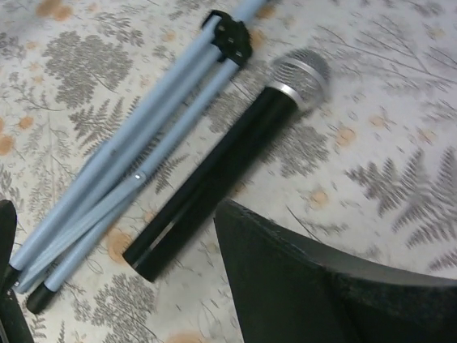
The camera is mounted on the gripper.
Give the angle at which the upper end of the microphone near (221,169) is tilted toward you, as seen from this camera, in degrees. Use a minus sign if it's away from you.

-13

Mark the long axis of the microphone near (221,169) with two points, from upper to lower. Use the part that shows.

(318,54) and (135,270)

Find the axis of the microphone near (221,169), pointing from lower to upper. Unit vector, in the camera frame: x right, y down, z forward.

x=0.62, y=-0.76, z=0.20

